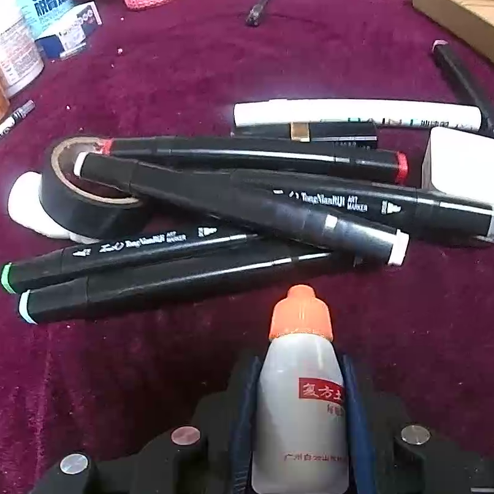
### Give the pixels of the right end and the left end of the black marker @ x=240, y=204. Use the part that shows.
x=405, y=253 and x=75, y=162

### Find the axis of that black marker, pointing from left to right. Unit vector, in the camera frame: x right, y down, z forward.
(0.92, 0.28, -0.27)

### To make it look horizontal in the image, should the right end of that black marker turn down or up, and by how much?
Turn it 15 degrees up.

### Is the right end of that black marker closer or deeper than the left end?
Closer.

